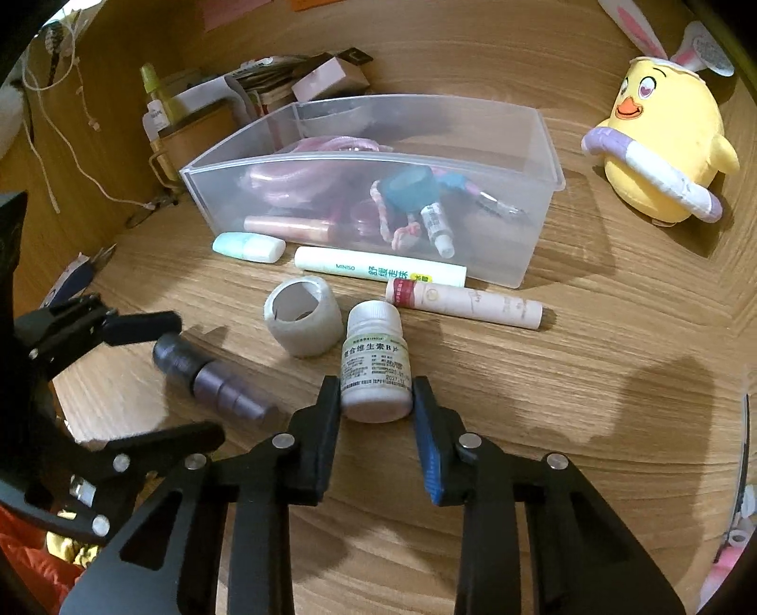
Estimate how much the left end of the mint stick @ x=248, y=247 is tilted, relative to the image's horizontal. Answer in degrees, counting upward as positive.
9
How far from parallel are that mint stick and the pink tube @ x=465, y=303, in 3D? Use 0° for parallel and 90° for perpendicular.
3°
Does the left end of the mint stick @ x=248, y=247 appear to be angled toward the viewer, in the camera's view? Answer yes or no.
No
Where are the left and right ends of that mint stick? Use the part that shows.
x=212, y=241 and x=284, y=253
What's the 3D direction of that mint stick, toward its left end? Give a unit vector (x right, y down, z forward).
[-0.93, -0.23, 0.28]
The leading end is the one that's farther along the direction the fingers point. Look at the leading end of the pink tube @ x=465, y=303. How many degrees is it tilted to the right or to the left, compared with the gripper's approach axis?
To the left by 71°
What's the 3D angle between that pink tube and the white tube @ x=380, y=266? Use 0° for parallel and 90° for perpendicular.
3°
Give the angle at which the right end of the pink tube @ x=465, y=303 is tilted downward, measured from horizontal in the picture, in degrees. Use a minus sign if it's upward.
11
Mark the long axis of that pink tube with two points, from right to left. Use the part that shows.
x=544, y=319 and x=386, y=288
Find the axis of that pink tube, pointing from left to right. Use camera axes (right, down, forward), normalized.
[0.94, 0.18, -0.28]
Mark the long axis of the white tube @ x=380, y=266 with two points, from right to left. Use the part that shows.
x=466, y=277 and x=293, y=259
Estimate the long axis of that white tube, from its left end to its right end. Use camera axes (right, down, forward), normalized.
[0.94, 0.14, -0.31]
